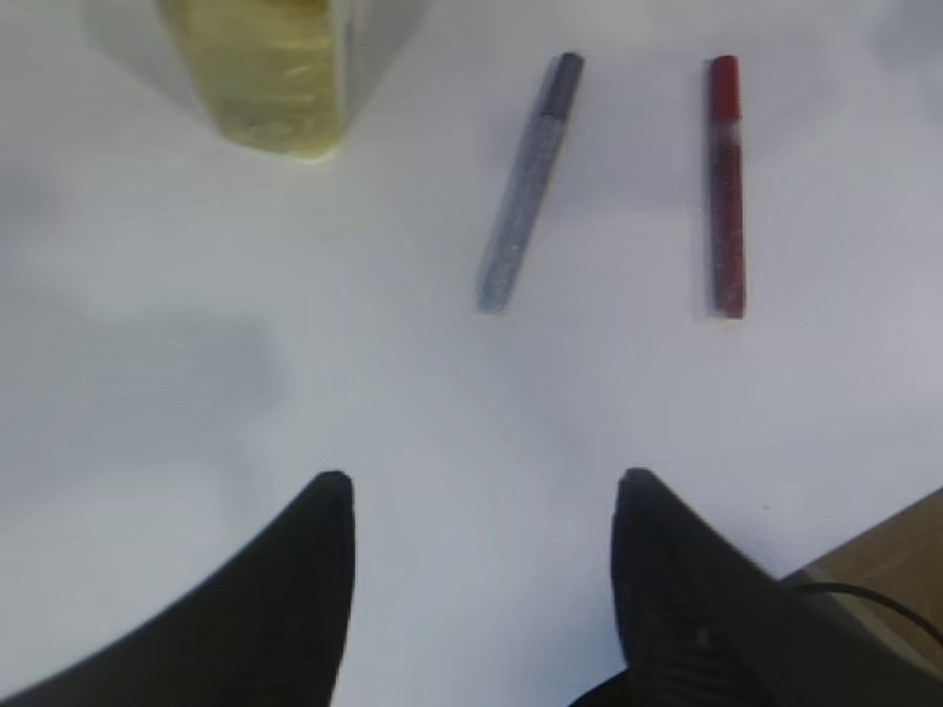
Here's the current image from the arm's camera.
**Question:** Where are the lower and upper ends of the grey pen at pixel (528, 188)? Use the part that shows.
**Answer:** (486, 313) and (573, 53)

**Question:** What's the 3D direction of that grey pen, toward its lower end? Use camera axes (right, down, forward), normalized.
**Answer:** (-0.32, 0.94, -0.12)

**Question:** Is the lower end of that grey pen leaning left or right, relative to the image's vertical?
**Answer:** left

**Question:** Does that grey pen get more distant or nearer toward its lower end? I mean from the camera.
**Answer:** nearer

